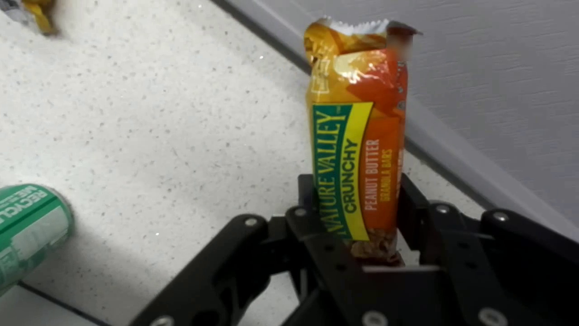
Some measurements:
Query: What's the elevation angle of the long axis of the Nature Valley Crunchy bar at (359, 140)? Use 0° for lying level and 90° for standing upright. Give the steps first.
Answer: Ends: upper (354, 13); lower (364, 263)
Axis, lower to upper (right, down, forward): (-0.11, -0.93, -0.35)
Up: (-0.08, 0.33, -0.94)
Result: 2°.
